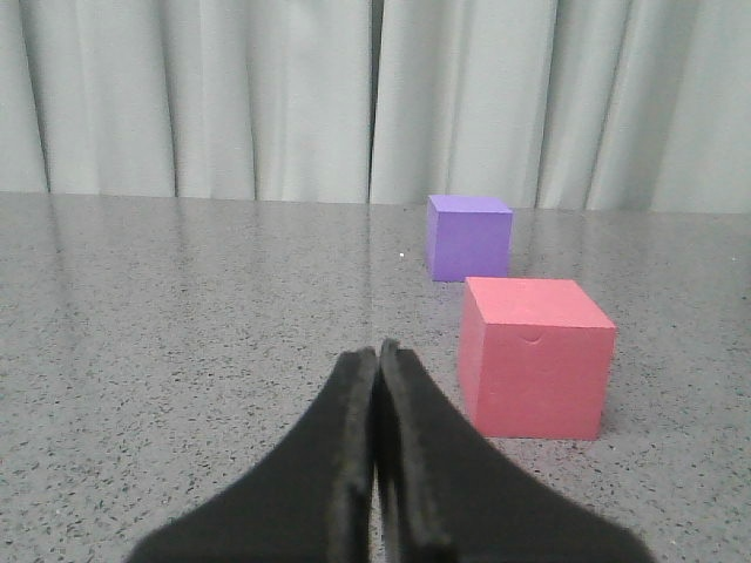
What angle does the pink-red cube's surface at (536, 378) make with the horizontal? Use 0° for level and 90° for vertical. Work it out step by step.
Normal (right, down, forward): [-0.04, 0.39, -0.92]
Up: [0.03, -0.93, -0.36]
Result: 88 degrees

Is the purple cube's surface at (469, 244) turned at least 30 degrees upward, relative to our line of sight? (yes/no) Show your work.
Normal (right, down, forward): [0.03, 0.37, -0.93]
Result: No

